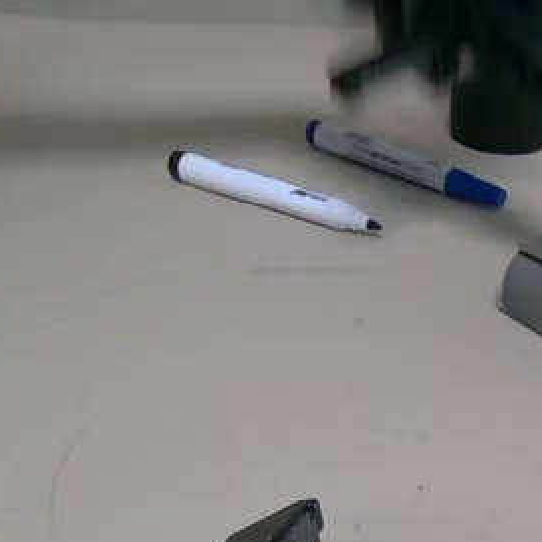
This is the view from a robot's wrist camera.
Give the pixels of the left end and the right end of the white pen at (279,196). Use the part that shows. (167,161) and (381,229)
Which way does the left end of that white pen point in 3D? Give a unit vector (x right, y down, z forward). [-0.81, -0.26, 0.53]
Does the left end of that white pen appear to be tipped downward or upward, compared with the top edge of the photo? Up.
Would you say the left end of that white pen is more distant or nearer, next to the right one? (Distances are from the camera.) More distant.
